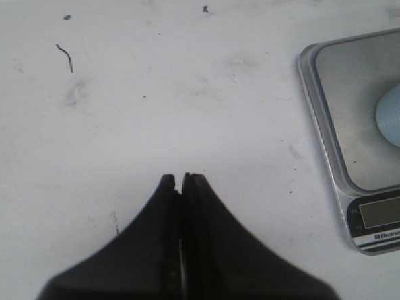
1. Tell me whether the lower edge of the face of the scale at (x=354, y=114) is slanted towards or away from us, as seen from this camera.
Towards us
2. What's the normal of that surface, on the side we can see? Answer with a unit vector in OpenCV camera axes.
(0.07, -0.11, -0.99)
